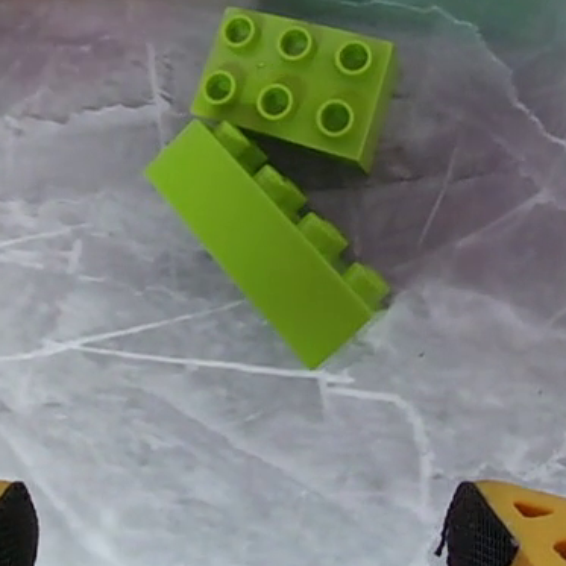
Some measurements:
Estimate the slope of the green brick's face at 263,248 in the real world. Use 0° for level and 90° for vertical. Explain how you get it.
Normal (right, down, forward): (-0.31, -0.03, -0.95)
Up: (-0.26, -0.01, -0.97)
Result: 3°

